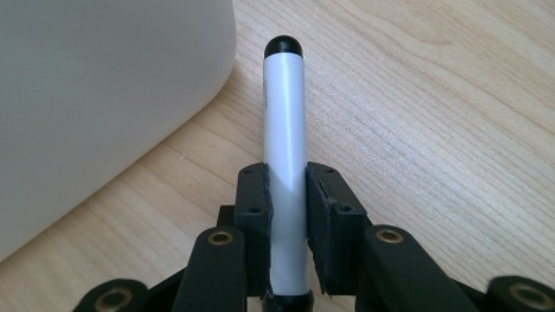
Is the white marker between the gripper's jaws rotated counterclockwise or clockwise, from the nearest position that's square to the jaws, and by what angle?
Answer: 2° counterclockwise
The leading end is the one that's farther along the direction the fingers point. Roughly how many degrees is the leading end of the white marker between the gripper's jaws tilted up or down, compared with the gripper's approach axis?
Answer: 65° up
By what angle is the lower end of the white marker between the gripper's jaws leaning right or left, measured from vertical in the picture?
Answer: 2° right
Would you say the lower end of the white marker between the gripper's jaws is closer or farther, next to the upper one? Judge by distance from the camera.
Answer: closer
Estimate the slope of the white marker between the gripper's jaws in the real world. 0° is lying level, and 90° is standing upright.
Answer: 4°
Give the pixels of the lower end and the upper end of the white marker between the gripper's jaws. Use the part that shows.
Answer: column 291, row 294 and column 281, row 36
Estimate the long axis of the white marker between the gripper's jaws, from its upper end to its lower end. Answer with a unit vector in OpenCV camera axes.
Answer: x=0.04, y=0.98, z=-0.17
